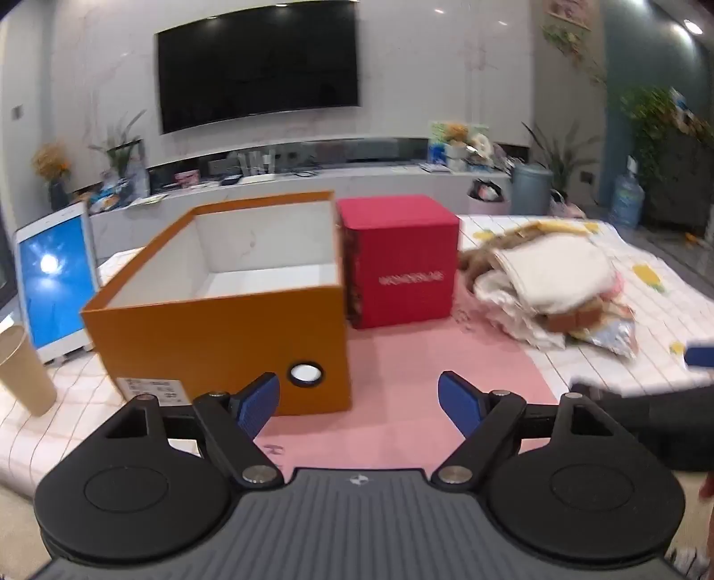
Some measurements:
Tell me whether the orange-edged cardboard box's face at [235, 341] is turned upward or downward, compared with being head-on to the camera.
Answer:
downward
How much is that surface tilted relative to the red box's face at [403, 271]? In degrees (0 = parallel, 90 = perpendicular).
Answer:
3°
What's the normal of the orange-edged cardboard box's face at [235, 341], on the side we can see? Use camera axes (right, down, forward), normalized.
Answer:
x=0.08, y=0.47, z=-0.88
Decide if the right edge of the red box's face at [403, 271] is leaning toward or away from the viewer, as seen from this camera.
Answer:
away from the viewer
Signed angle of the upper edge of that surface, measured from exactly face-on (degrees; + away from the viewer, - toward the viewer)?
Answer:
-24
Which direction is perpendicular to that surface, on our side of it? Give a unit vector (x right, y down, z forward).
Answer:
x=0.12, y=0.45, z=-0.89
